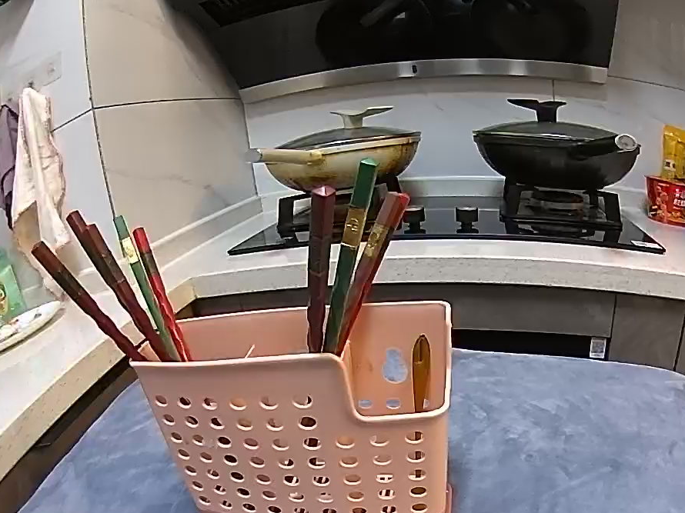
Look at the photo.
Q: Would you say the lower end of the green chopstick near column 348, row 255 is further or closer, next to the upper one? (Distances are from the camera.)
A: further
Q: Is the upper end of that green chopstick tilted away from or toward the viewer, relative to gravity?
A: toward
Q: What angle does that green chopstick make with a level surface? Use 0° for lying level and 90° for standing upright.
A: 65°
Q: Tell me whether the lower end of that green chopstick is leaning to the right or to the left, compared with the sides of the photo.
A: left
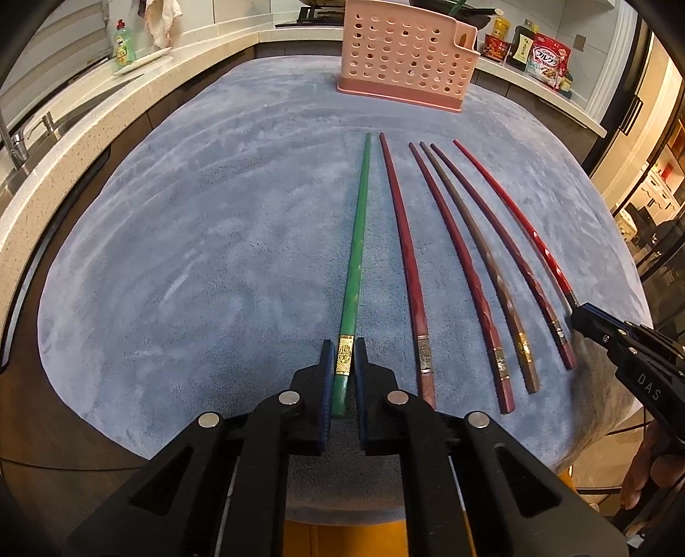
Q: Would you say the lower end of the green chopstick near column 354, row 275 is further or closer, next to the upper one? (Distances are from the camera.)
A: closer
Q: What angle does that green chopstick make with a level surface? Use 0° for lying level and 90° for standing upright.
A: 0°
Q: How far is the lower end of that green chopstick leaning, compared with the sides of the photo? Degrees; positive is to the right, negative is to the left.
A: -6
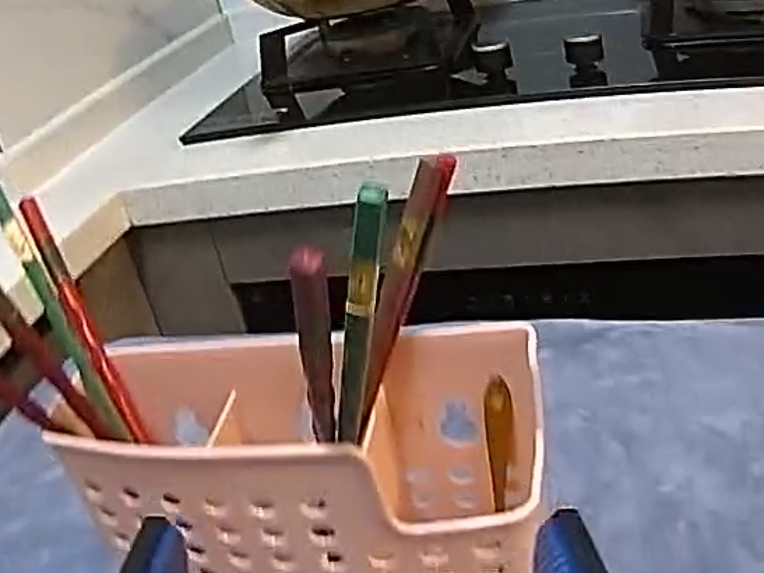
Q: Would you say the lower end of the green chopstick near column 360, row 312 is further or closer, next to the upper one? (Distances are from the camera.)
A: further
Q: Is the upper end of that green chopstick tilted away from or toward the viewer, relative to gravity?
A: toward
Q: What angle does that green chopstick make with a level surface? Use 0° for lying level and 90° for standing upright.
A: 67°
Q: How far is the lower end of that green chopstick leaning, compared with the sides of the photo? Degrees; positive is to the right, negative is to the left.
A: -6
